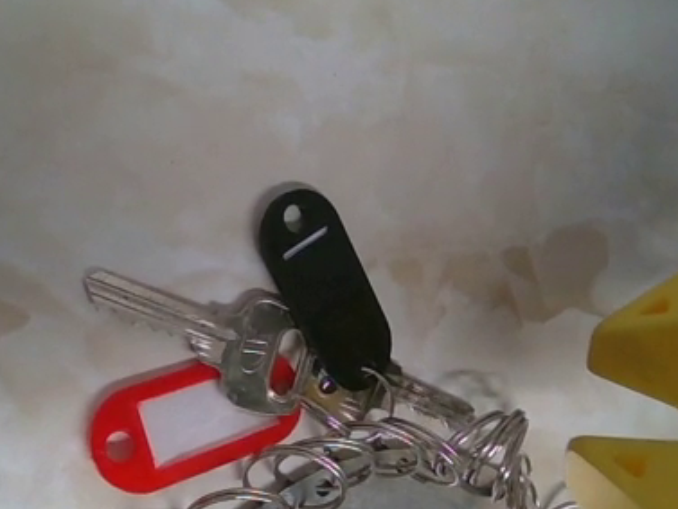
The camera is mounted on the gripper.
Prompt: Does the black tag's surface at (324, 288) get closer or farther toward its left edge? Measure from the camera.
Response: closer

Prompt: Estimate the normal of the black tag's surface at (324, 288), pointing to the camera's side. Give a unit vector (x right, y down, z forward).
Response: (0.60, -0.10, -0.80)

